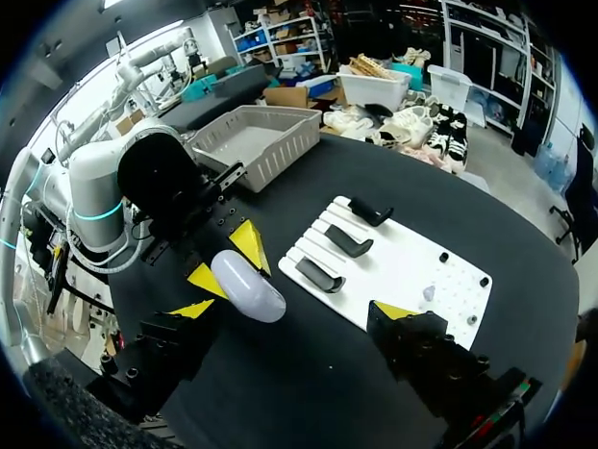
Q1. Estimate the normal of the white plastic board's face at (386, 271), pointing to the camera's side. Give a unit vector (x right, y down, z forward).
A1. (-0.22, -0.57, -0.79)

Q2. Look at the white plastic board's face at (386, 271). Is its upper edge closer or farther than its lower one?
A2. farther

